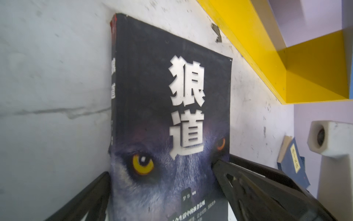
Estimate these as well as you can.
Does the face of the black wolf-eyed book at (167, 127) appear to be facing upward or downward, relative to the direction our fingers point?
up
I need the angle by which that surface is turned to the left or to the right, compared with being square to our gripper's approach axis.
39 deg right
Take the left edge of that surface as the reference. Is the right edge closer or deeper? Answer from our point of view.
deeper
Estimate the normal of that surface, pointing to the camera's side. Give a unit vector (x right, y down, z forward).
[0.59, -0.03, -0.81]
